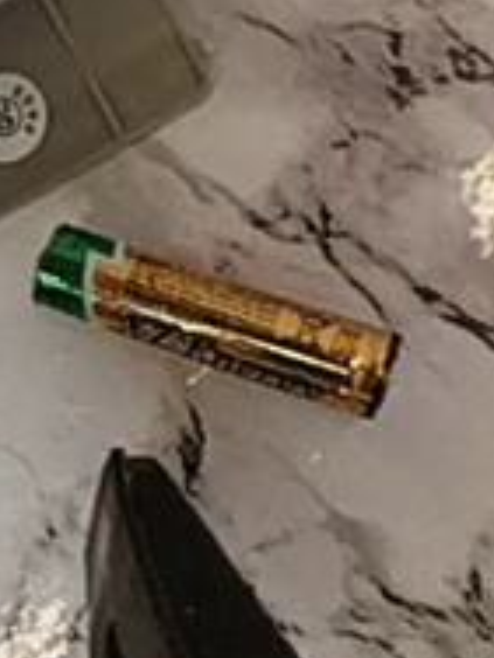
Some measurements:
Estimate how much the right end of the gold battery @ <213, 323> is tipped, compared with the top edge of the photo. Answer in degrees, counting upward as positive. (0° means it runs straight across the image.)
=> -18
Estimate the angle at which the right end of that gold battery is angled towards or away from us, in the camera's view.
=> towards by 5°
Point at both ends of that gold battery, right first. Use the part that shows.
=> <391, 379> and <36, 262>
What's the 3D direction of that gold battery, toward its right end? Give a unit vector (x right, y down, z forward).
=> [0.94, 0.32, -0.06]
